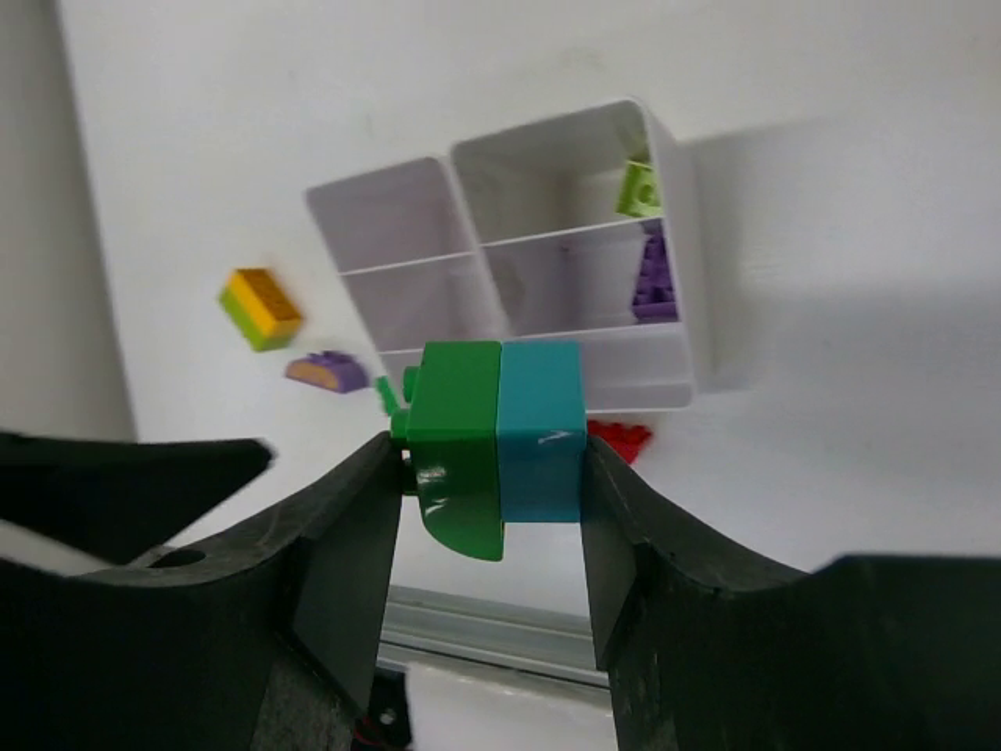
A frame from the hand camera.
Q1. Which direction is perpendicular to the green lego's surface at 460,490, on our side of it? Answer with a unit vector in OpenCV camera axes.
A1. x=-0.06, y=0.58, z=-0.81

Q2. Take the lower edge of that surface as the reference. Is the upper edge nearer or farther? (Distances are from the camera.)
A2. nearer

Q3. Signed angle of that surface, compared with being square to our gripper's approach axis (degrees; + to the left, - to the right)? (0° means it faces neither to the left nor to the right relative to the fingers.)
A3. 2

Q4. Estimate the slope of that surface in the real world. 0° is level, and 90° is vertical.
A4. 34°

